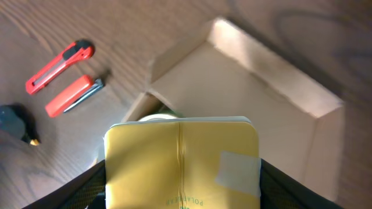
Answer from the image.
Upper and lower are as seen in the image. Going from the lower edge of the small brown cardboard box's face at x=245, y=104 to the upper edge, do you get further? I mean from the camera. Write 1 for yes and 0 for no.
1
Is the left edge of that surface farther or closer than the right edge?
closer
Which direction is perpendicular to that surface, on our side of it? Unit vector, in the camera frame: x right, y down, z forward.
[0.27, -0.50, -0.82]
